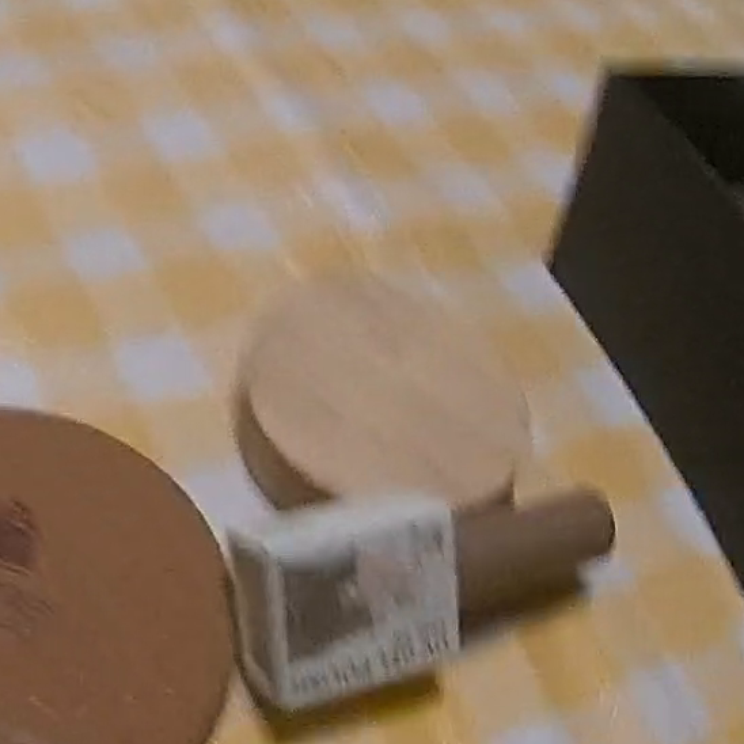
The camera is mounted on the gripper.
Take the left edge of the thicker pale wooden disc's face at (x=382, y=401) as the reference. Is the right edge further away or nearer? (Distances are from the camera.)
Further away.
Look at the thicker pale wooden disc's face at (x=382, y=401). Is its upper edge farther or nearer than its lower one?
Farther.
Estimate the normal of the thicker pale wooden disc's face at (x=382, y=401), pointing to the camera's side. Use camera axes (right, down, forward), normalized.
(0.24, -0.65, -0.72)
